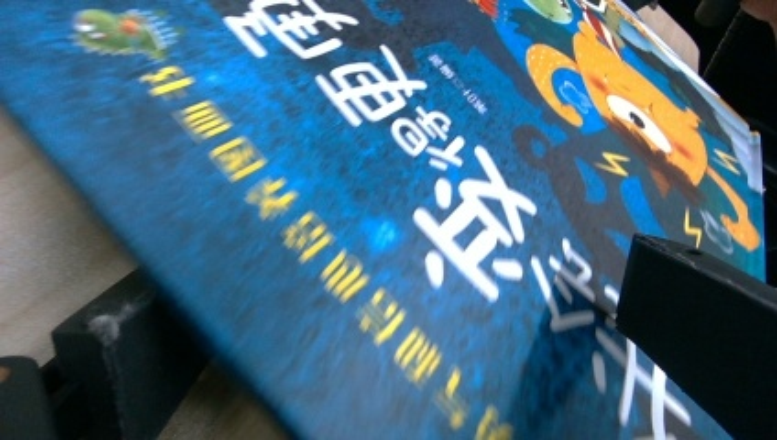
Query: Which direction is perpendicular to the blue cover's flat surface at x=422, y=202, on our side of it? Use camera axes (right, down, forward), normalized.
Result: x=0.40, y=-0.47, z=-0.79
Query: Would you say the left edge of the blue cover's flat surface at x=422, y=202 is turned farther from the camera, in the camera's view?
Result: no
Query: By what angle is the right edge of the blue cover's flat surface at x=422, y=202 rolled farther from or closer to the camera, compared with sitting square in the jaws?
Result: 24 degrees farther from the camera
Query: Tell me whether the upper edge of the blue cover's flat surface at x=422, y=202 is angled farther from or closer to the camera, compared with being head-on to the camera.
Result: farther from the camera
